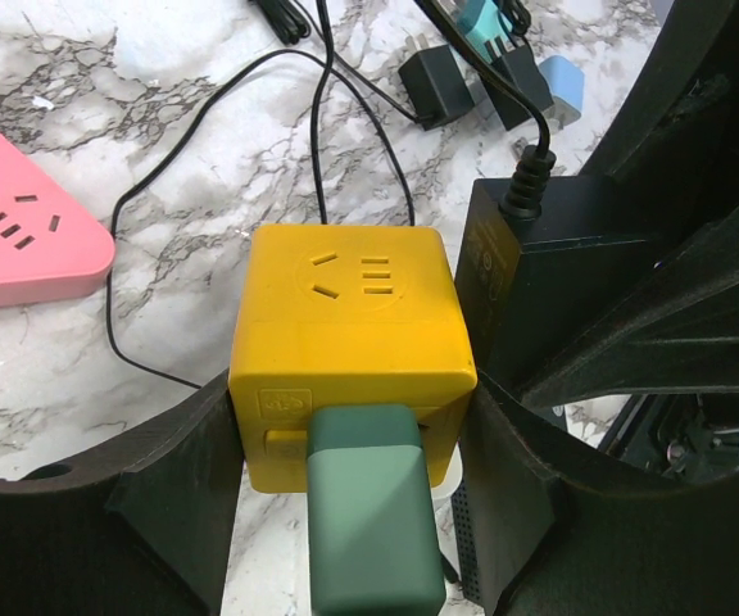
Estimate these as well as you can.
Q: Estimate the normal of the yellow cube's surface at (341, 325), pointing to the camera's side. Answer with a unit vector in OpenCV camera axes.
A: [0.07, -0.69, -0.72]
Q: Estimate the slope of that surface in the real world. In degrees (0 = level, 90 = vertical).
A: 42 degrees
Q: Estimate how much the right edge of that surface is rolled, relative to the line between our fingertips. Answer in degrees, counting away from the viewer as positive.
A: 5
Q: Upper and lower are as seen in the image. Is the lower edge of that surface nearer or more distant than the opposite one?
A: Nearer
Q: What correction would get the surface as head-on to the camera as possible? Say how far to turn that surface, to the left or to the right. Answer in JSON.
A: {"turn": "left", "degrees": 2}
